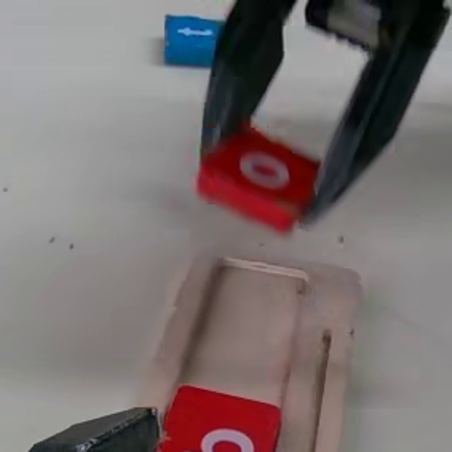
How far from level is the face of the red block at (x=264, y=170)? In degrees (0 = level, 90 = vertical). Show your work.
Normal (right, down, forward): [0.20, -0.69, -0.69]
Up: [0.01, -0.78, -0.62]
Result: 13°
